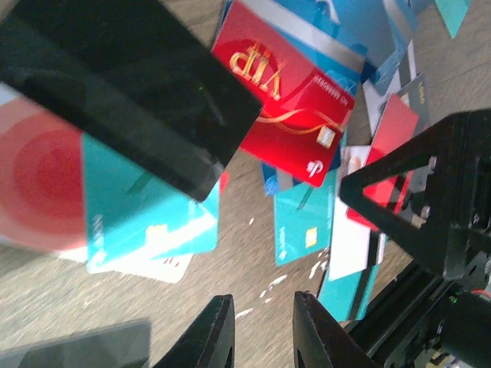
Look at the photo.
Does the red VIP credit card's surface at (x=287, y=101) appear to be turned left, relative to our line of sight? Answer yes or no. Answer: No
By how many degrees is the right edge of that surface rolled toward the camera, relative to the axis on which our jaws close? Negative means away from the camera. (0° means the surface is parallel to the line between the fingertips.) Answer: -34
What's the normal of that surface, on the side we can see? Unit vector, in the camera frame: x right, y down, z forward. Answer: [0.52, 0.19, -0.83]
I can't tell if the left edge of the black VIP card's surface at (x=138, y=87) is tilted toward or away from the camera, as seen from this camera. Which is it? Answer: Toward
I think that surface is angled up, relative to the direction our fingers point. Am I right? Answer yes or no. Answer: Yes
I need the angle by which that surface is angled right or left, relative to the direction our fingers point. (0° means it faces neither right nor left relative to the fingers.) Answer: 35 deg right
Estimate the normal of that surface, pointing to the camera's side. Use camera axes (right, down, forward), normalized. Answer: [0.52, 0.18, -0.84]
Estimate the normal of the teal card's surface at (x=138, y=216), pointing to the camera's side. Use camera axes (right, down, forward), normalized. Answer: [0.53, 0.20, -0.83]
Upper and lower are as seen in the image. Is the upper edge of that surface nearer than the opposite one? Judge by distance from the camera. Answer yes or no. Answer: Yes
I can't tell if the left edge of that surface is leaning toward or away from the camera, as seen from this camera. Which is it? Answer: Toward
